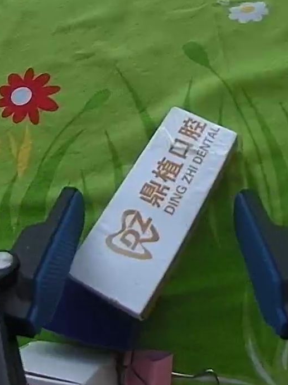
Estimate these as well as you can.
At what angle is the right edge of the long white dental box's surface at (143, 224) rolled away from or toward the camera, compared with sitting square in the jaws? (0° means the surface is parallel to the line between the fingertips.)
3° toward the camera
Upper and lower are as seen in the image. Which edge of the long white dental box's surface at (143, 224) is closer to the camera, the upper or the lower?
the lower edge
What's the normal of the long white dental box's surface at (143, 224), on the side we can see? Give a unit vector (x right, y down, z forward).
[-0.10, -0.42, -0.90]
